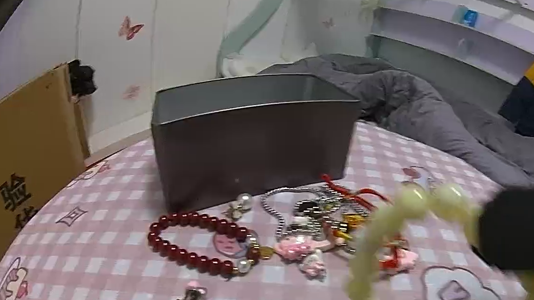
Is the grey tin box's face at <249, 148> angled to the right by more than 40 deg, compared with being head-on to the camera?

No

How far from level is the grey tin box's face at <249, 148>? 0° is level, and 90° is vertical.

89 deg

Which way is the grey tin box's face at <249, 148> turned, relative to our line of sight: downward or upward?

Down

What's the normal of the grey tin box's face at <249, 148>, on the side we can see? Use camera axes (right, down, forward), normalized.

x=0.32, y=0.43, z=-0.85

